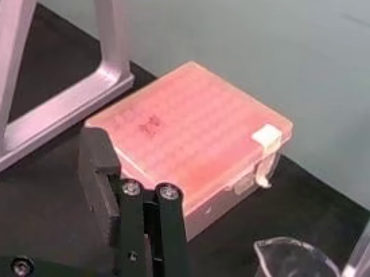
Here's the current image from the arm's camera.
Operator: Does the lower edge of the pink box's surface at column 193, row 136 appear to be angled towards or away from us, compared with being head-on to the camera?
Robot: Towards
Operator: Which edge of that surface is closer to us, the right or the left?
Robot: Left
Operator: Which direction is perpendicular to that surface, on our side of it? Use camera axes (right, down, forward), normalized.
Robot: [0.18, -0.67, -0.72]
